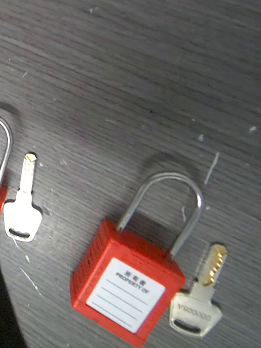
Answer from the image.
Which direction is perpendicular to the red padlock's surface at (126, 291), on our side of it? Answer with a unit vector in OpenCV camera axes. (0.21, 0.33, -0.92)
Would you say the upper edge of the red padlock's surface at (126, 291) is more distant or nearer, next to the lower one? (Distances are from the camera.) nearer
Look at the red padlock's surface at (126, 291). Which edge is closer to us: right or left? left
